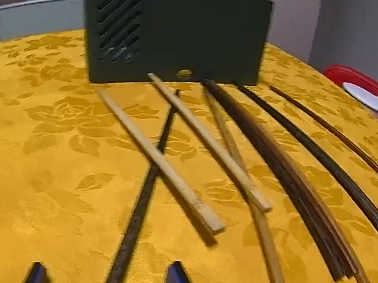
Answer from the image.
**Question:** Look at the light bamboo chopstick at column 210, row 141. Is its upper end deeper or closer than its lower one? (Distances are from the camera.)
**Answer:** Deeper

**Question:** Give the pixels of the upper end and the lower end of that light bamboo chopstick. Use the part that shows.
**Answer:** column 147, row 74 and column 266, row 213

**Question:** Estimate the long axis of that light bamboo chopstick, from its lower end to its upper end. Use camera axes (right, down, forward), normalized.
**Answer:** [-0.43, -0.55, 0.71]

